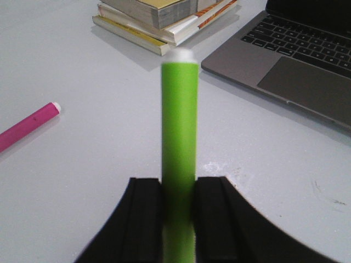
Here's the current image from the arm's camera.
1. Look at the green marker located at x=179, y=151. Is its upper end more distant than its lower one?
no
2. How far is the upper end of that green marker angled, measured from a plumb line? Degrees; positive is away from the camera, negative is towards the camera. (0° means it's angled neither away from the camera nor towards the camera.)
36
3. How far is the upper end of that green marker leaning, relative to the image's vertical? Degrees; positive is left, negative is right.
0
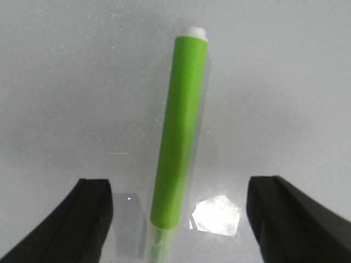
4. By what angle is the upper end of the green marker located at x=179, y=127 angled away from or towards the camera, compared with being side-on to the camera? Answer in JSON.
{"direction": "towards", "degrees": 7}
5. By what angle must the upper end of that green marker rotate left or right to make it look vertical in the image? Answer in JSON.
{"turn": "left", "degrees": 9}
